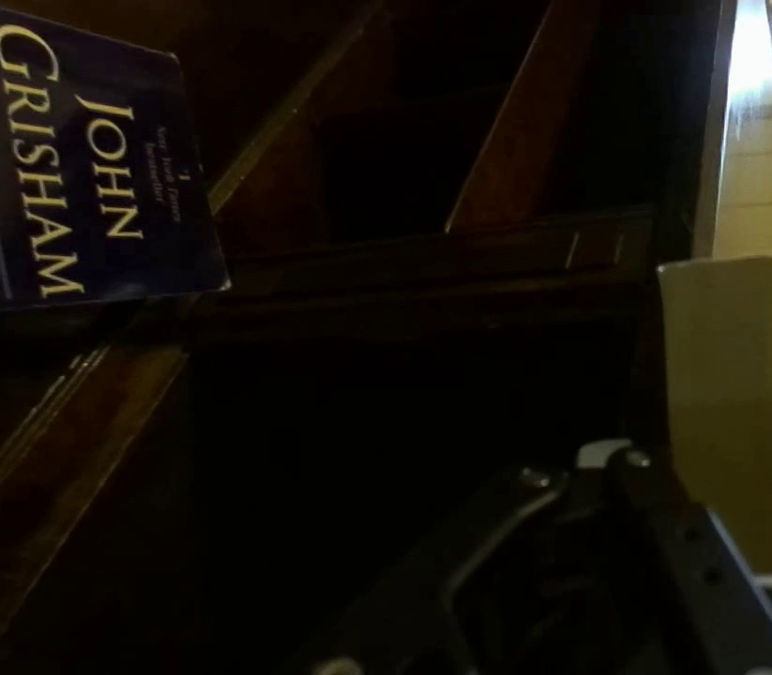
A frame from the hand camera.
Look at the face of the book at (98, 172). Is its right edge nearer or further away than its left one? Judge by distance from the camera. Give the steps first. Normal (right, down, forward): [0.81, -0.07, -0.58]
Result: Further away.
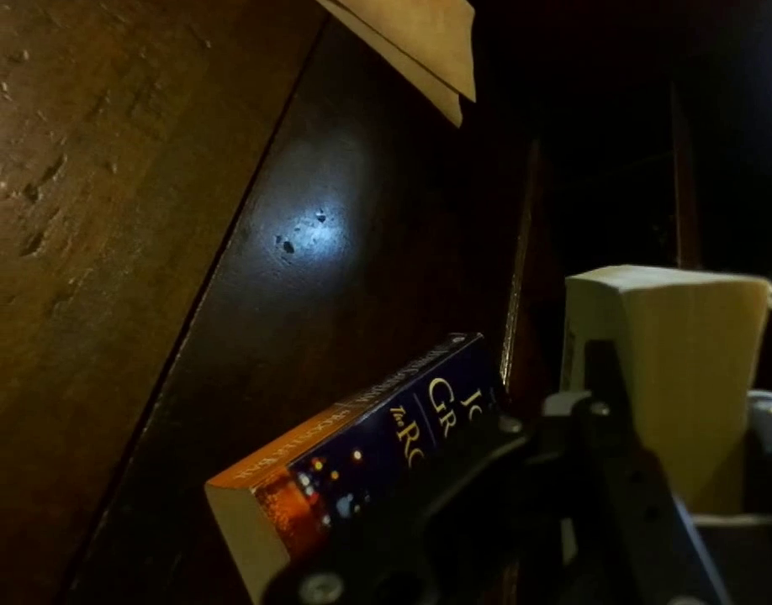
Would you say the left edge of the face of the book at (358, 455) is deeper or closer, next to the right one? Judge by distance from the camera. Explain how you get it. Normal (right, down, forward): [0.70, -0.31, -0.65]
Result: Closer.
